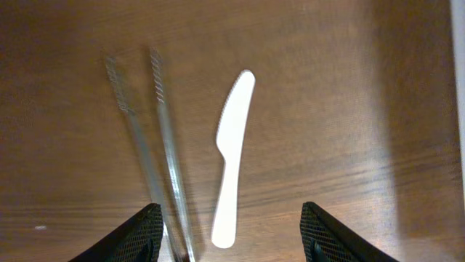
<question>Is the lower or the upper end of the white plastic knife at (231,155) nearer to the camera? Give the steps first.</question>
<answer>Ends: upper (240,69); lower (222,248)
Axis, lower to upper (right, down, forward): (0.10, -0.97, -0.22)
Result: the upper end</answer>
